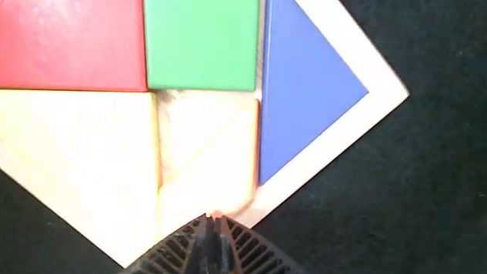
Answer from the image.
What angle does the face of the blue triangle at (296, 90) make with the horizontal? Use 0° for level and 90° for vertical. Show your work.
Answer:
Normal (right, down, forward): [0.02, 0.20, -0.98]
Up: [0.03, 0.24, -0.97]
Result: 2°
